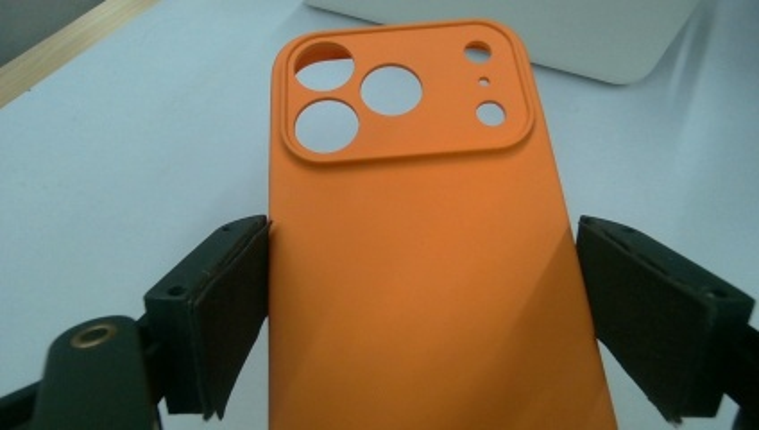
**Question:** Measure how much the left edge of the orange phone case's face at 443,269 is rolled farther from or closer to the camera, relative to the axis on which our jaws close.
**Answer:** farther by 1°

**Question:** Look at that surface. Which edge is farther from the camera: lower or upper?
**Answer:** upper

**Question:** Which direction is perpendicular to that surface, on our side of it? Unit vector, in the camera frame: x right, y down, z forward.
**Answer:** x=-0.02, y=-0.30, z=-0.96

